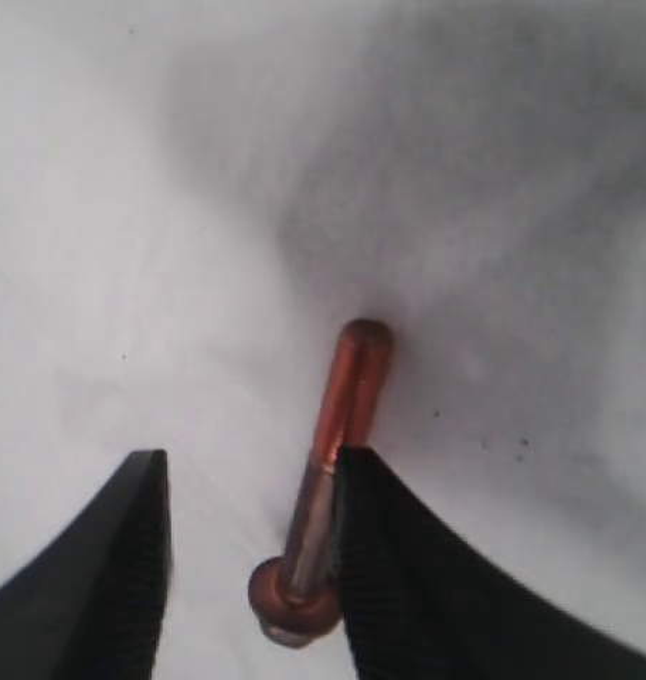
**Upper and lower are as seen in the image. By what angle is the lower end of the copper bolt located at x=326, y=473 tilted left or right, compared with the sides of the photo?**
15 degrees left

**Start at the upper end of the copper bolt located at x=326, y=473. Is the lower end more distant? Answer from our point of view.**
yes

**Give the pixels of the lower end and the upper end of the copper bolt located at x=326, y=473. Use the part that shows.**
x=281, y=643 and x=368, y=319

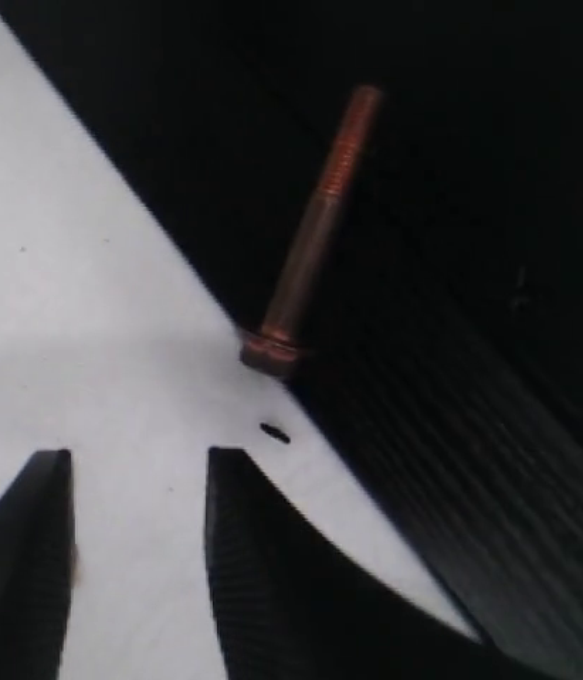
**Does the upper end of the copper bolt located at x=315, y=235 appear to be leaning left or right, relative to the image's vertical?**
right

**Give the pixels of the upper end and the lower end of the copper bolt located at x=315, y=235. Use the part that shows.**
x=371, y=85 and x=263, y=373

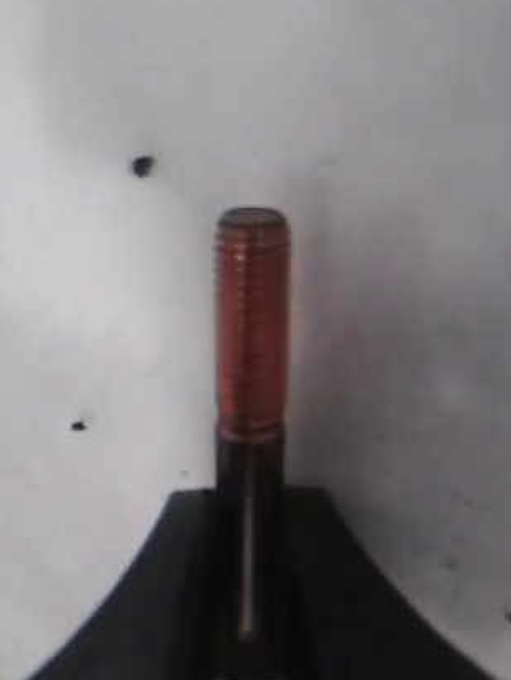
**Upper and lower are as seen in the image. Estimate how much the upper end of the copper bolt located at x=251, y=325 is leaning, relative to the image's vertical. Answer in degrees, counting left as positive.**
0

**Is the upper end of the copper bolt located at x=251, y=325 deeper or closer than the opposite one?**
closer

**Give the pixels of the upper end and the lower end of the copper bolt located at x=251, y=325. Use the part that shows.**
x=252, y=208 and x=251, y=441

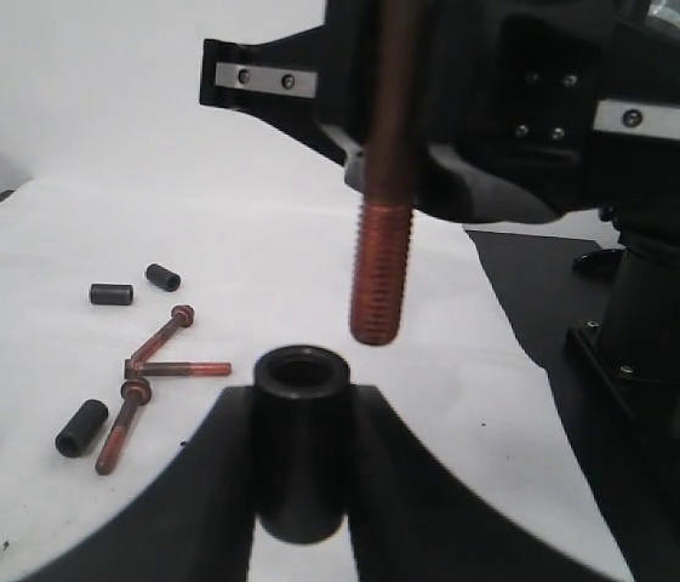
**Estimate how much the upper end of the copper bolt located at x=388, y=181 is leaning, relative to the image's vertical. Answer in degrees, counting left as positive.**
-5

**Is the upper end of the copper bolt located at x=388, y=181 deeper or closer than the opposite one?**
closer

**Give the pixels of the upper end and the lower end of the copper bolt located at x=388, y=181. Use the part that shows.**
x=403, y=0 and x=375, y=345

